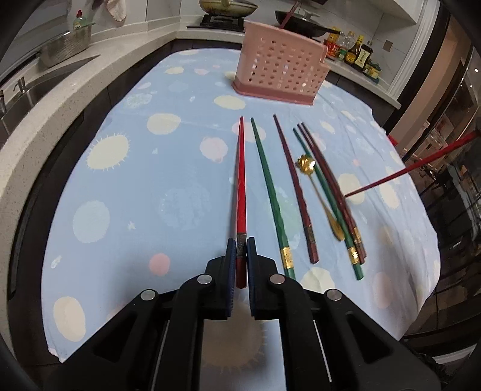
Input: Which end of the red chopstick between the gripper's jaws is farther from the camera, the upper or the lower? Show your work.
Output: Ends: upper (241, 116); lower (241, 288)
Axis, lower to upper (right, down, forward): (0.00, -0.72, 0.69)
Result: upper
